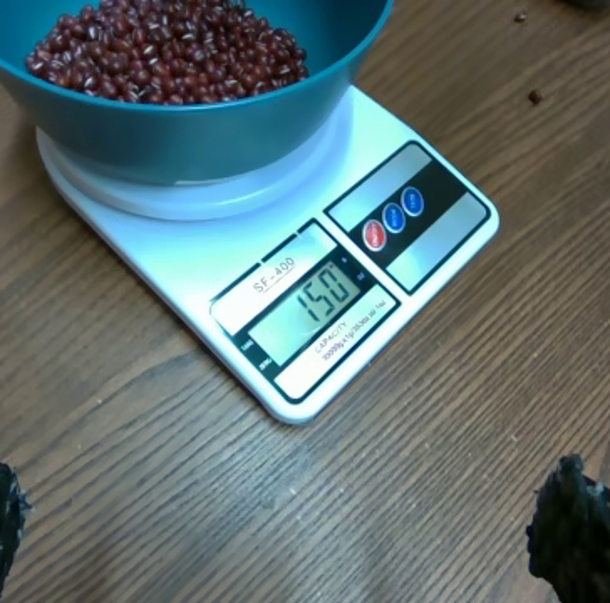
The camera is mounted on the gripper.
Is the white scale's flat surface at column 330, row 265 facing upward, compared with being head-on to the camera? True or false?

True.

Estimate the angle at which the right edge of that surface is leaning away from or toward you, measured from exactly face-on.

Away by 14°.

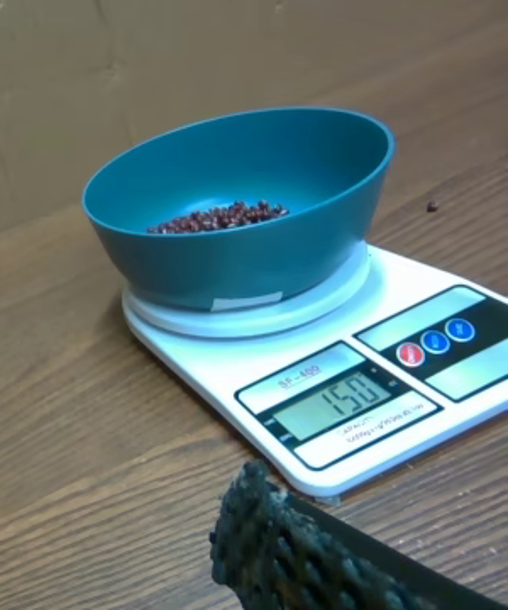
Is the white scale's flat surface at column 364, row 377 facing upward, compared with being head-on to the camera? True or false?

True.

